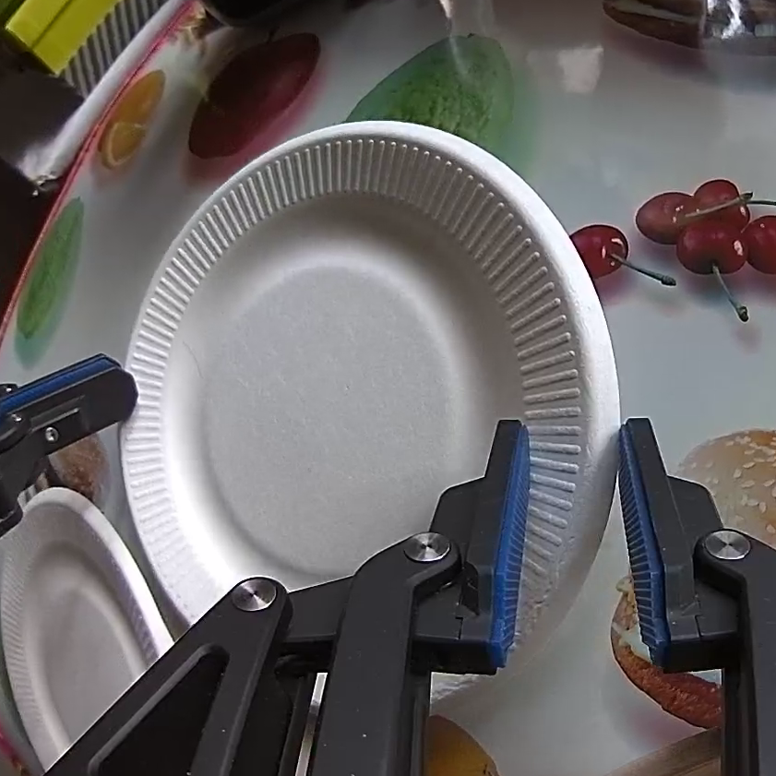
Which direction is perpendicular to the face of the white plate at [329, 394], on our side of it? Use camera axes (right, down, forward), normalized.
x=-0.49, y=-0.15, z=-0.86
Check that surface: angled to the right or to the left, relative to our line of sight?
Left.
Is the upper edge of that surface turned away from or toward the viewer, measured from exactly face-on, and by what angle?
10° away.
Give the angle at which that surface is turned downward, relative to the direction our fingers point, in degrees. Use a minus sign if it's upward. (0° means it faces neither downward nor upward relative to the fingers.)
-33
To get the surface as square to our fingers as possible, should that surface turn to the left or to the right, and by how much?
Turn it 14° right.
